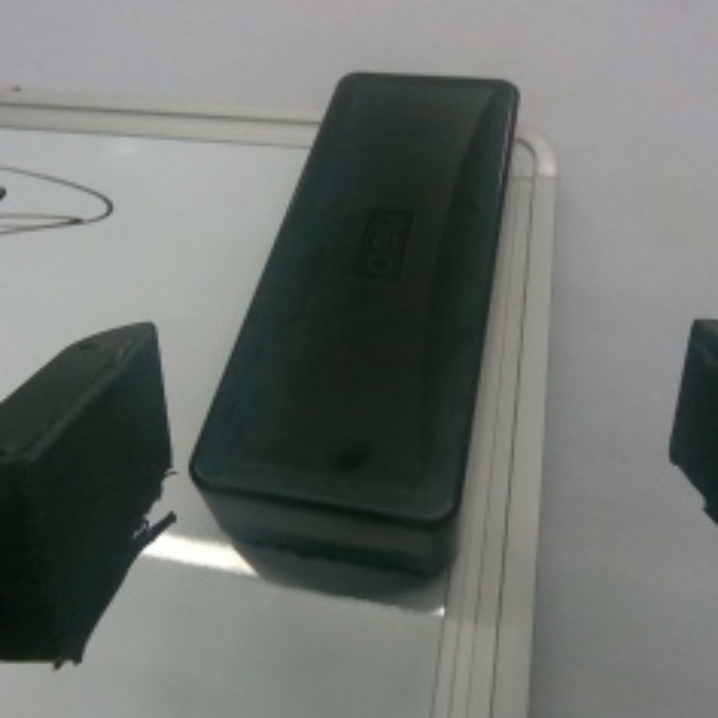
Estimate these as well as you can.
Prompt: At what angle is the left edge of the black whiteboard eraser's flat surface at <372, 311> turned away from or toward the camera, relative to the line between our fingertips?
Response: 3 deg away from the camera

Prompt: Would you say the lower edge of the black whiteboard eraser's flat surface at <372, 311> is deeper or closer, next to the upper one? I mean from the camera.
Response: Closer

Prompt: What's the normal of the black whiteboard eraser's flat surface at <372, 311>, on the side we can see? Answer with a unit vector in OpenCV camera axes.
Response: [-0.06, -0.55, -0.83]

